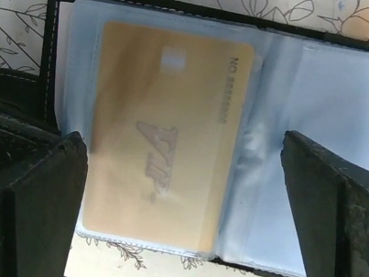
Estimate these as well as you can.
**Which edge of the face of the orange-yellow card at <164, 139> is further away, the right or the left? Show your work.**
Normal (right, down, forward): x=-0.10, y=0.38, z=-0.92
Result: The left edge.

